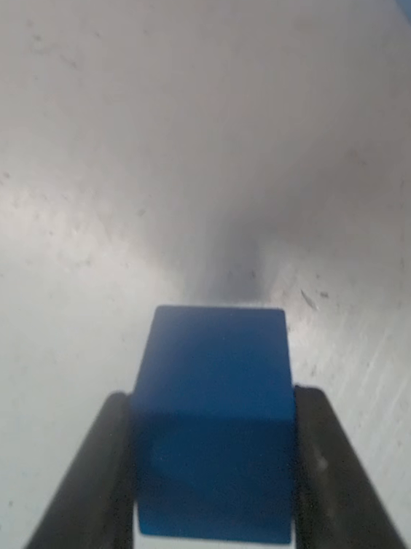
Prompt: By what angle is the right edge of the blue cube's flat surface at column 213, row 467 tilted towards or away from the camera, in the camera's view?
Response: towards the camera by 2°

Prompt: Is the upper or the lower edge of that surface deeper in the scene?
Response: the lower edge

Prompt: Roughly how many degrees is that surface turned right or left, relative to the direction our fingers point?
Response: left by 7°

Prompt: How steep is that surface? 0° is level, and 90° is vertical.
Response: 6°

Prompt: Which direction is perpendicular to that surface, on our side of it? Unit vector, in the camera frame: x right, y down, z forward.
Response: x=-0.03, y=0.41, z=-0.91

